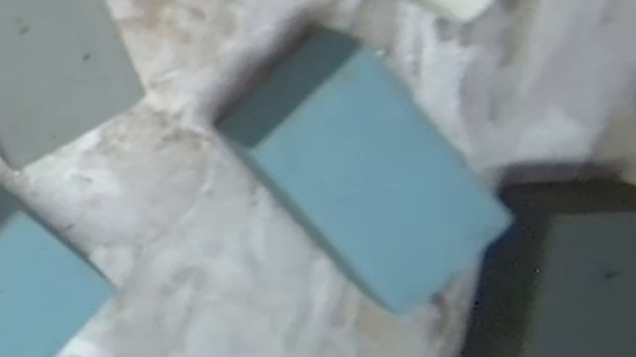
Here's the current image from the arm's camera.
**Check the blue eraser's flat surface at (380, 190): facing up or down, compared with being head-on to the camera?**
Down

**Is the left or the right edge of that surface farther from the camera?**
Right

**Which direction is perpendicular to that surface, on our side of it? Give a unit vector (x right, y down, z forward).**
[0.60, 0.42, -0.68]

